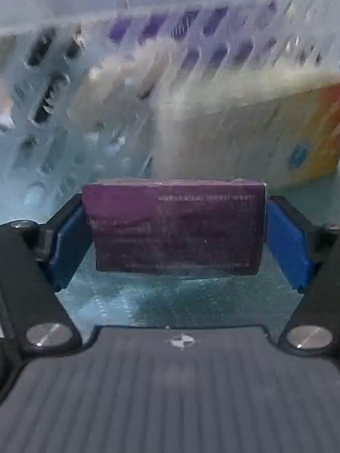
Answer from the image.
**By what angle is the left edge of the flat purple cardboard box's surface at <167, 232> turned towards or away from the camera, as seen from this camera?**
2° towards

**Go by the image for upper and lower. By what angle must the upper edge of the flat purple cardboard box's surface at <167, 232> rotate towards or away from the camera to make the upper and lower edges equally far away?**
Turn it 22° away from the camera

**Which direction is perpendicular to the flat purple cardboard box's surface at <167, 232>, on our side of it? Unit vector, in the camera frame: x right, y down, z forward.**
x=0.04, y=0.35, z=-0.93

